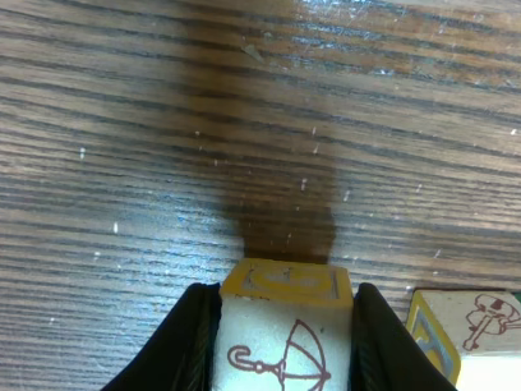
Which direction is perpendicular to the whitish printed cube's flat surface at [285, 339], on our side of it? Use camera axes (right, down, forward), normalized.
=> [-0.08, -0.03, -1.00]
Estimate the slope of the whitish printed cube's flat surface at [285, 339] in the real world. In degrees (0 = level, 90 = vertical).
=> 27°
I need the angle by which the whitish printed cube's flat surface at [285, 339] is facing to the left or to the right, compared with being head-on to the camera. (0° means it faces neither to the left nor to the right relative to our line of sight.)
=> Left by 2°
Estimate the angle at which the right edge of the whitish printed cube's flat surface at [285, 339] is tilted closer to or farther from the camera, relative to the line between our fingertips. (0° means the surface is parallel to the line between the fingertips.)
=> Closer by 3°
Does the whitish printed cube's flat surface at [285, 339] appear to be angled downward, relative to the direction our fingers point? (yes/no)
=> No
